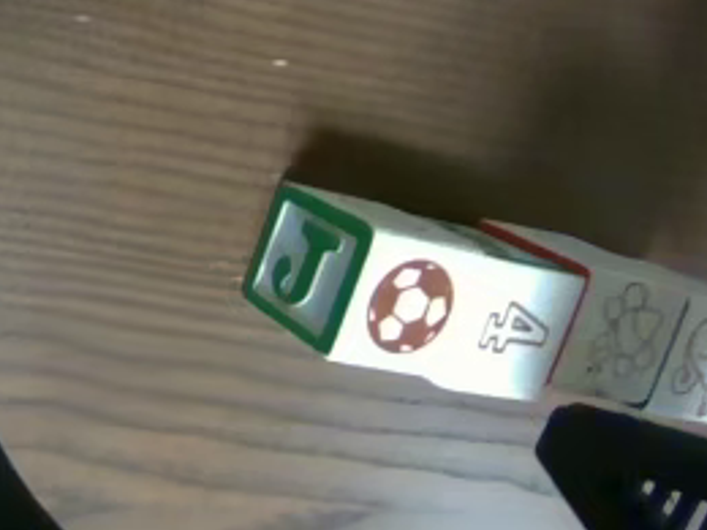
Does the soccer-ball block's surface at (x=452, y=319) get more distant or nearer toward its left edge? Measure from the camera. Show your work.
Normal (right, down, forward): [0.63, 0.37, -0.68]
Result: nearer
